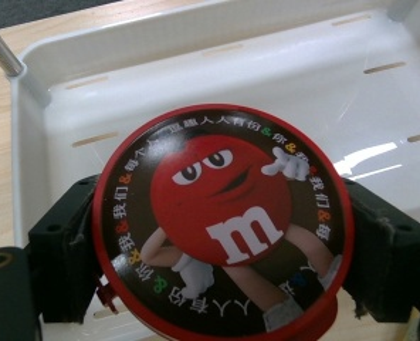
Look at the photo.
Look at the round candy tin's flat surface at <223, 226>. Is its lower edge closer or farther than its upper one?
Closer.
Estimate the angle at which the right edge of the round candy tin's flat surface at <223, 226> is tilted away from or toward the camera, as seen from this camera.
6° away.
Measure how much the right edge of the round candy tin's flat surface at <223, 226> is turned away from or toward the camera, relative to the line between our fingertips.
0°.
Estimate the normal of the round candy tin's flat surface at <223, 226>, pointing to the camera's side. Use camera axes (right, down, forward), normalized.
[0.06, -0.49, -0.87]
